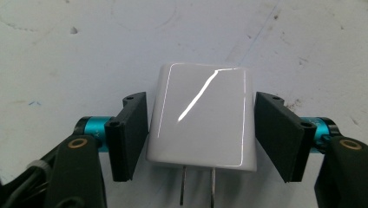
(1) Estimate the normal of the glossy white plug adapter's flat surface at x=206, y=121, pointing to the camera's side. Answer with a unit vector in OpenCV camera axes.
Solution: [-0.01, -0.35, -0.94]
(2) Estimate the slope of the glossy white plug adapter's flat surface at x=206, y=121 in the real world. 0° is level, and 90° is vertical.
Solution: 2°.
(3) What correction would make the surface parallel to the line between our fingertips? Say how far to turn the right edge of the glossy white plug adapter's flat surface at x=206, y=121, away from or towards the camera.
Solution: 0°.
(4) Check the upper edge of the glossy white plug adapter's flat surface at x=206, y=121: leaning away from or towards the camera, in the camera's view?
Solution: Away from the camera.
